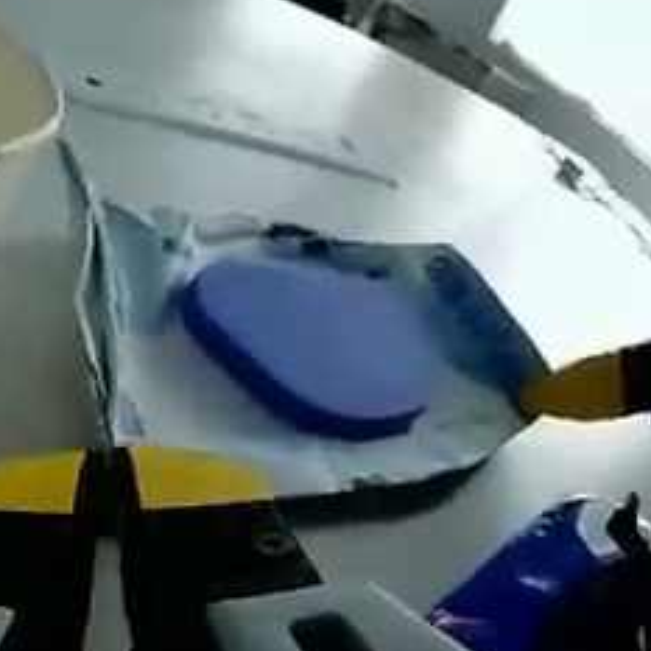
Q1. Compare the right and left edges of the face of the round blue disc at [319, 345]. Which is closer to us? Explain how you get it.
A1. Normal (right, down, forward): [0.53, -0.68, -0.50]
Result: Left.

